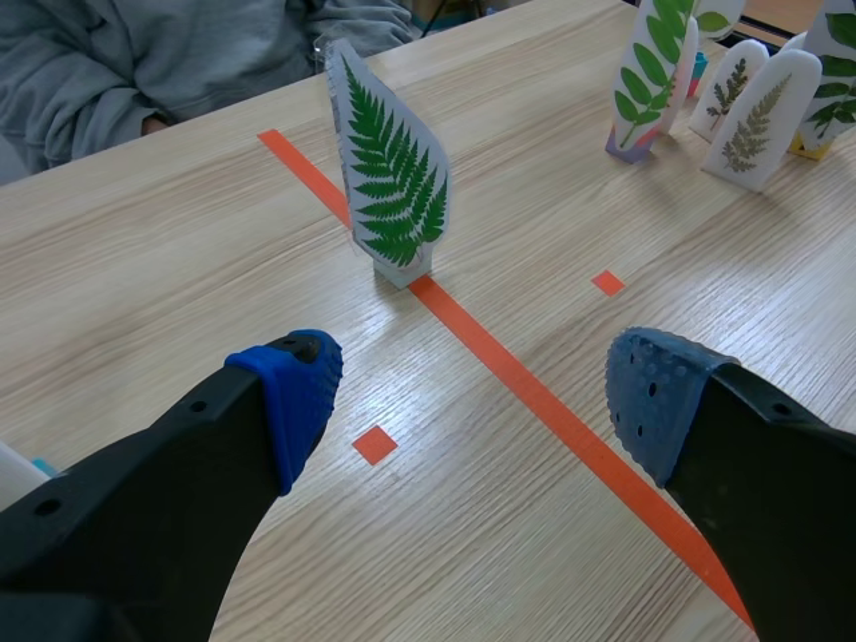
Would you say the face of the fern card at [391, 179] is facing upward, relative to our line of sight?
No

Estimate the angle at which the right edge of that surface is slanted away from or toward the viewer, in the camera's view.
32° away

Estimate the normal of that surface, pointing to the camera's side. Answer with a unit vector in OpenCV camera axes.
(0.57, 0.38, -0.73)

